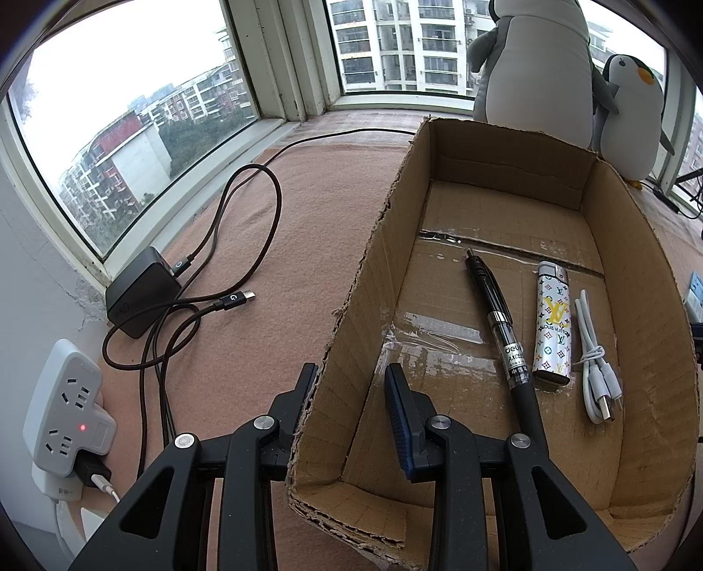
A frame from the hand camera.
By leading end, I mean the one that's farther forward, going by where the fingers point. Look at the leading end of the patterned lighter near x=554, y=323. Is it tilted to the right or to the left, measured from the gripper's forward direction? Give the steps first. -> Ends: upper x=552, y=260; lower x=549, y=385
Axis, lower to upper (right, down, forward): (0.46, -0.70, 0.55)
Fingers: (-0.01, -0.21, 0.98)
Result: right
